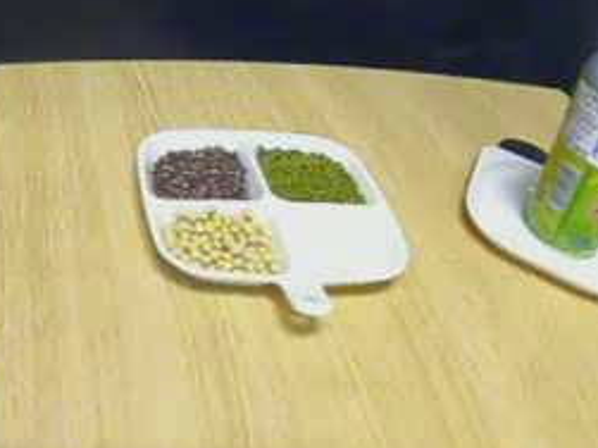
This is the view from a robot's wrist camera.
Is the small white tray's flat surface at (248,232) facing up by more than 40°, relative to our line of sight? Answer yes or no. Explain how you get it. Normal (right, down, forward): x=0.15, y=-0.77, z=-0.62
Result: Yes
